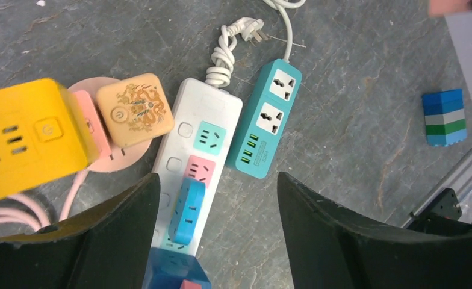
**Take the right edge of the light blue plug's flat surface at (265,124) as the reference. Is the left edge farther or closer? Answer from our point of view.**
Closer

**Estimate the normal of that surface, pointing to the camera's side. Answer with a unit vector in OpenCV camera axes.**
[0.41, 0.02, -0.91]

